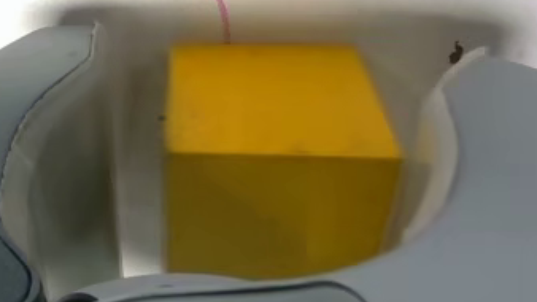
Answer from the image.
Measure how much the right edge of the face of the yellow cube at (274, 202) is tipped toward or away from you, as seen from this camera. away from me by 4 degrees
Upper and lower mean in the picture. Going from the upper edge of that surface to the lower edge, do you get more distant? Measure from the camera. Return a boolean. true
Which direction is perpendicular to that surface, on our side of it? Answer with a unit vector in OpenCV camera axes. x=0.06, y=0.53, z=-0.85
